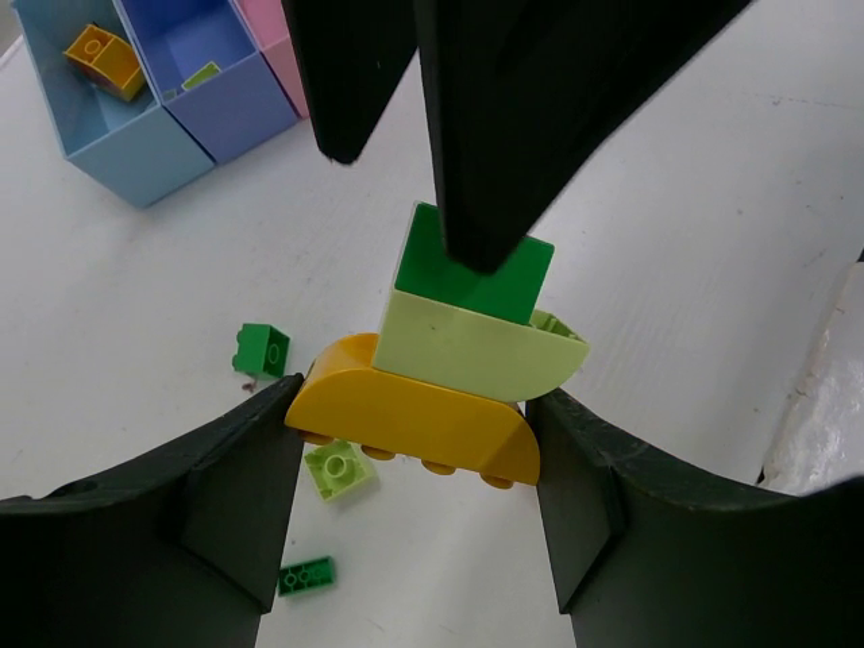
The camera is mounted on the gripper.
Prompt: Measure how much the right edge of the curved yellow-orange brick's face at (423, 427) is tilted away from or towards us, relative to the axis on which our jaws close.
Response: away by 2 degrees

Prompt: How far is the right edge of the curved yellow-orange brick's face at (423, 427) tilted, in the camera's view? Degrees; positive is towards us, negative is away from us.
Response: -1

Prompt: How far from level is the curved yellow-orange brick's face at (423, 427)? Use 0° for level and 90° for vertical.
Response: 36 degrees

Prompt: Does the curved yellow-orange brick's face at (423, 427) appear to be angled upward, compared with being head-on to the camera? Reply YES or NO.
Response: NO

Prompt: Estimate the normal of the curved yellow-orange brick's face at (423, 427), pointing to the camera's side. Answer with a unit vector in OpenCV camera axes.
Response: [0.03, 0.29, -0.96]

